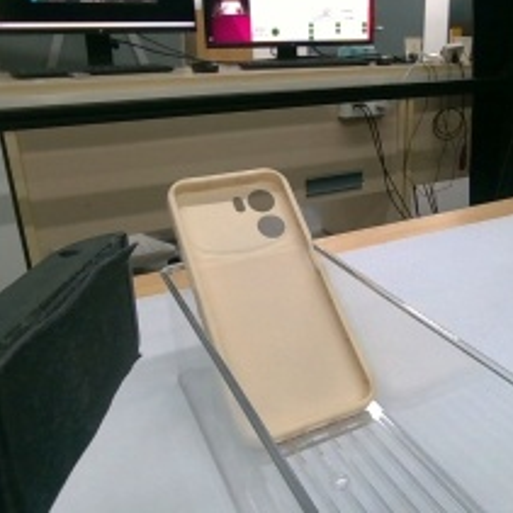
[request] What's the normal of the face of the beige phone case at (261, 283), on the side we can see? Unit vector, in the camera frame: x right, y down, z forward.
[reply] (0.11, -0.53, -0.84)
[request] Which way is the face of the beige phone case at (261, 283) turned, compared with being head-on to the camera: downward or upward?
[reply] up
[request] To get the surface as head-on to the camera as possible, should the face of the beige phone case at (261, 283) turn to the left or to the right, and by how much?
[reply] turn it left by 8°
